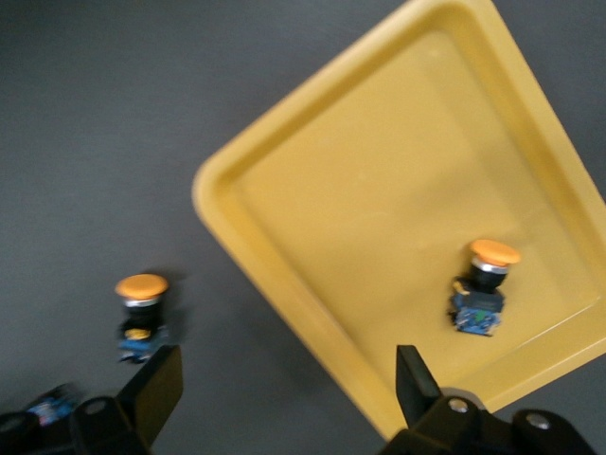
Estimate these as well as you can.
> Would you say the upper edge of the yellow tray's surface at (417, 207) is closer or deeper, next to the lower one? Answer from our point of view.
Closer
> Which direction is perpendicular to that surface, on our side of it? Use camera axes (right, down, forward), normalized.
(-0.05, 0.26, -0.96)
